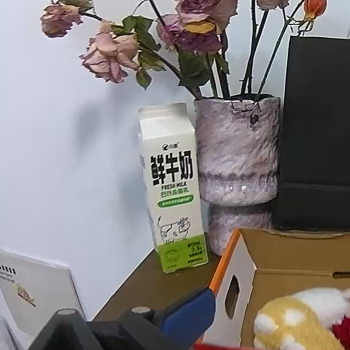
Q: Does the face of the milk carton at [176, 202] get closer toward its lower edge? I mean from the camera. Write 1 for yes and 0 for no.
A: 0
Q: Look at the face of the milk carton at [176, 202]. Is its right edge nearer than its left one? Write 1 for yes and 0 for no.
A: 0
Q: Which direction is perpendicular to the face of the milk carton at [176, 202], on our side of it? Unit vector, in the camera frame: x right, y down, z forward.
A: [0.20, 0.23, -0.95]
